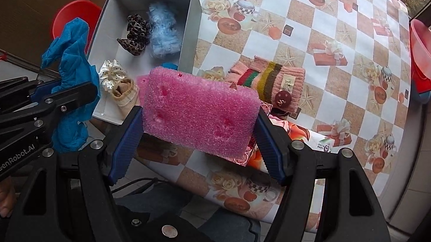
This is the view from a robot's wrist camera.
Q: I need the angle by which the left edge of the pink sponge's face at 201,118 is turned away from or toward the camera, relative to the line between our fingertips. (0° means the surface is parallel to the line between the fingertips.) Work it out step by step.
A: Normal (right, down, forward): [-0.05, 0.35, -0.94]
Line between the fingertips: [0.99, -0.01, 0.10]
Result: 9° away from the camera
